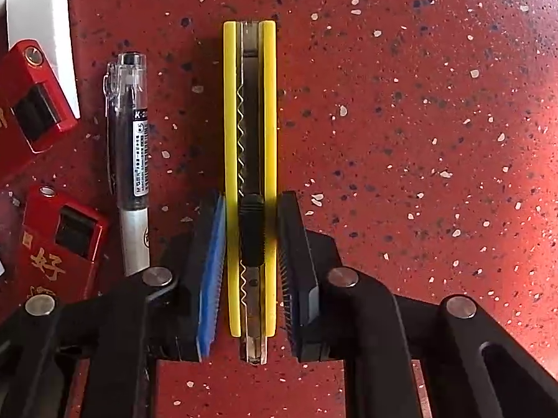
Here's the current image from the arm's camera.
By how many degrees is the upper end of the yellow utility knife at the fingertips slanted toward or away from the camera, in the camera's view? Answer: 16° toward
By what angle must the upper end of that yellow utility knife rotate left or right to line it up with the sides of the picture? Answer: 0°
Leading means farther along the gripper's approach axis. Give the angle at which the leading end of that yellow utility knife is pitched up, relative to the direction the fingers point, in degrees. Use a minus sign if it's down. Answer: 75
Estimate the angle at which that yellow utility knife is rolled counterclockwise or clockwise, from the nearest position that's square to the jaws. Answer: 0°
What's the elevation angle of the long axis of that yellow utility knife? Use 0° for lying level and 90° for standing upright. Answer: 4°
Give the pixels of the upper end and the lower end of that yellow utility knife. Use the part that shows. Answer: (x=250, y=20) and (x=251, y=364)
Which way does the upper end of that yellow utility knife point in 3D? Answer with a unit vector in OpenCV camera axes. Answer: x=0.01, y=-0.97, z=-0.26
